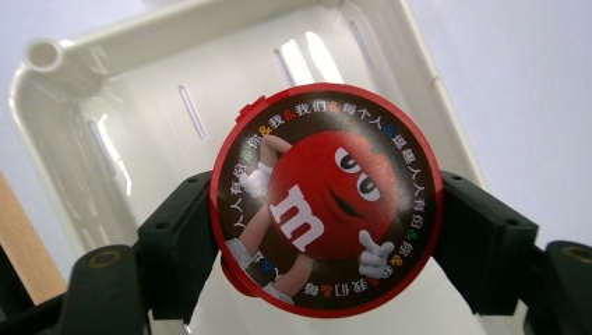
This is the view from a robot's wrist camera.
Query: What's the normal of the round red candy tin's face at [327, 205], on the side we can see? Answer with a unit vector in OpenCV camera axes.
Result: x=0.00, y=-0.01, z=-1.00
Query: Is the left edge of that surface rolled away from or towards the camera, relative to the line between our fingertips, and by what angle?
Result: 0 deg.
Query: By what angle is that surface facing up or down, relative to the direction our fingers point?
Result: 18 deg up.
